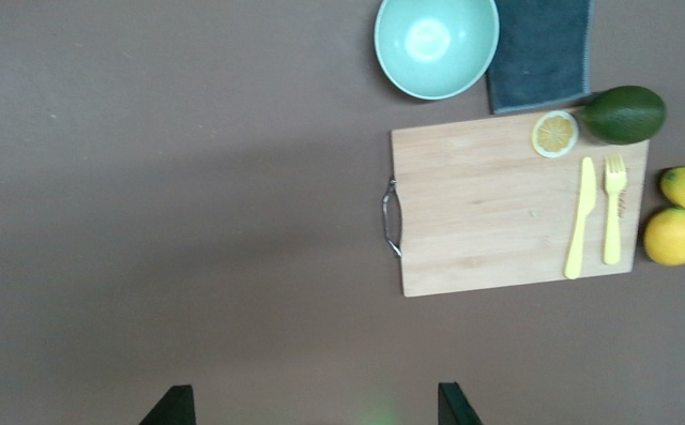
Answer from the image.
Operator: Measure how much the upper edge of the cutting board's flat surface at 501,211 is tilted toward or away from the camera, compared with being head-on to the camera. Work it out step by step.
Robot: Normal (right, down, forward): [0.01, 0.28, -0.96]
Result: 17 deg toward
